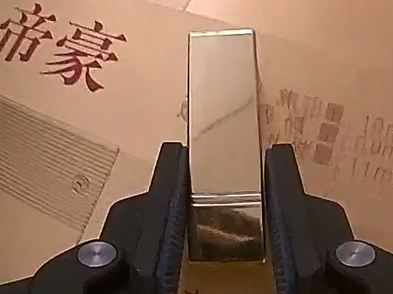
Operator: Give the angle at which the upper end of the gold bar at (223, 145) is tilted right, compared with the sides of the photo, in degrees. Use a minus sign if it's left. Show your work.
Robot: Ends: upper (221, 29); lower (227, 261)
Result: -1
